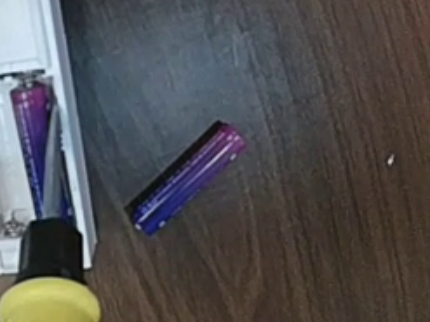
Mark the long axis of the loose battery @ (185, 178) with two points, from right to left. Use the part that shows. (235, 129) and (134, 226)
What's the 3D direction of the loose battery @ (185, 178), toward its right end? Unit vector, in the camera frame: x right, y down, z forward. x=0.72, y=-0.69, z=0.08
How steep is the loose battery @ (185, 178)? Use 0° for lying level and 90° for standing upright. 0°.
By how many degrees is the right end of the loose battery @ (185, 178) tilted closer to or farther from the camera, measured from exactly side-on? Farther by 1°.
